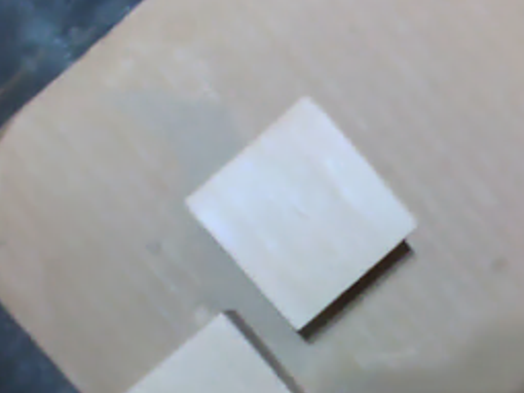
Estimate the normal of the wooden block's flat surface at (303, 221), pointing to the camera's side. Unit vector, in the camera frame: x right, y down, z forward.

[-0.03, -0.11, -0.99]

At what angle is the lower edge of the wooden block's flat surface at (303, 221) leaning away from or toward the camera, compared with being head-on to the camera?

Toward the camera by 5°.

